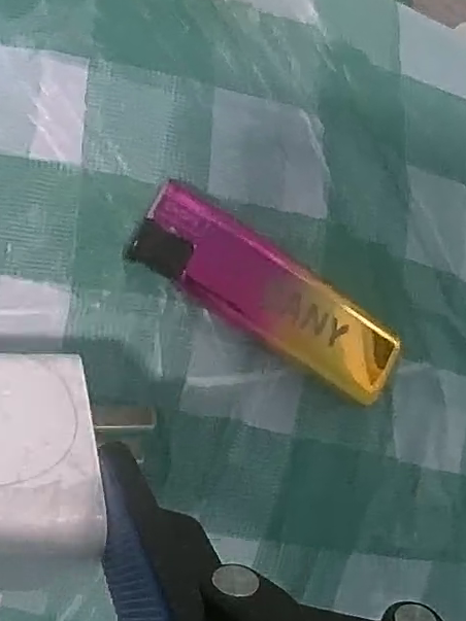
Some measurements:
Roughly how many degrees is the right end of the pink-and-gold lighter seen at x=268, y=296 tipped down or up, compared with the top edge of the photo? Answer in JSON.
{"direction": "down", "degrees": 35}
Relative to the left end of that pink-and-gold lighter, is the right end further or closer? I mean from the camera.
further
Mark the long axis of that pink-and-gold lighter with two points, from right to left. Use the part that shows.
x=387, y=382 and x=145, y=214
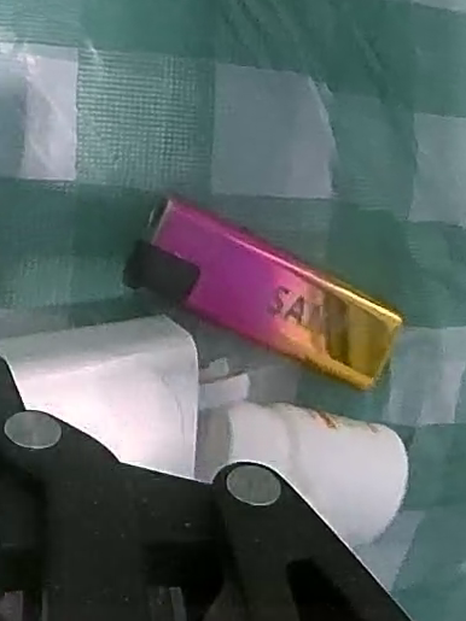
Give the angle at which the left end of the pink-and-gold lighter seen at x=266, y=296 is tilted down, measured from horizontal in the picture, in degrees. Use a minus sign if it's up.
-27
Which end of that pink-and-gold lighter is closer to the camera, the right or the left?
left
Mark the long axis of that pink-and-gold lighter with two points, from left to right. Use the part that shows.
x=141, y=232 and x=388, y=359
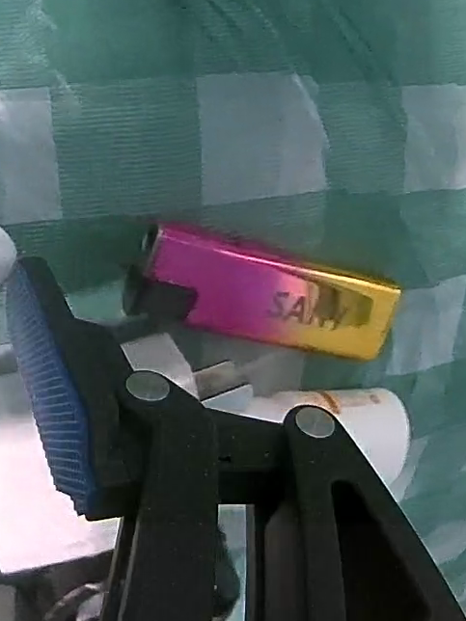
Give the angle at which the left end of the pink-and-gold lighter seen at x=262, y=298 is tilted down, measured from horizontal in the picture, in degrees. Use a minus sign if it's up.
-15
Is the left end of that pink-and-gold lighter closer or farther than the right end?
closer
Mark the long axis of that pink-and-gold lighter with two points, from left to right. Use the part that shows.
x=132, y=262 and x=391, y=330
